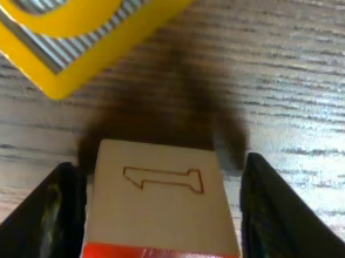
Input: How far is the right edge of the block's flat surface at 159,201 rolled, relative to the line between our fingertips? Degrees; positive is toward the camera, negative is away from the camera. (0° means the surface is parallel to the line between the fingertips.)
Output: -8
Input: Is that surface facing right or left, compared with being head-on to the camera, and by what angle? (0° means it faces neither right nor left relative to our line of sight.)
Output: 12 degrees right
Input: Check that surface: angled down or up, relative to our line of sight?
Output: Up
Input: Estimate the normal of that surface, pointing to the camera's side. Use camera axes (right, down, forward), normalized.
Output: x=0.17, y=-0.78, z=-0.60
